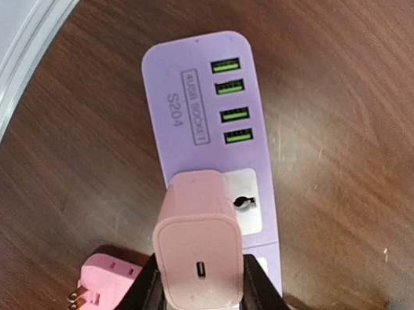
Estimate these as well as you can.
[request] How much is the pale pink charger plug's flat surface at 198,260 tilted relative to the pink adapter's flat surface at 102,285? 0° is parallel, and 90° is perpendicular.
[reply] 3 deg
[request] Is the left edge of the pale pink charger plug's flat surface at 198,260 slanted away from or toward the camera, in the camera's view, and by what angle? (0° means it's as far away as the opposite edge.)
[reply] 0 deg
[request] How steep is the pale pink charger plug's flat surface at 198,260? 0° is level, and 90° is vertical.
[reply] 4 deg
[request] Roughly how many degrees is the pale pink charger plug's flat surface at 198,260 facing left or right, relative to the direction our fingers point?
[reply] right by 1 deg
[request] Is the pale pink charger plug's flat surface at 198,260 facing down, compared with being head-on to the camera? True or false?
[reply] true
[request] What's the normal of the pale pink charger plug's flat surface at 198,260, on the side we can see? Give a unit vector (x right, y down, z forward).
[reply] x=0.04, y=0.21, z=-0.98
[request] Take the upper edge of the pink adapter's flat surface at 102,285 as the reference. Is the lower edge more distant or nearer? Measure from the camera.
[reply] more distant
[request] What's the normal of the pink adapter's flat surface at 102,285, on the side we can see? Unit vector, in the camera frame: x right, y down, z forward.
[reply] x=-0.02, y=0.22, z=-0.97
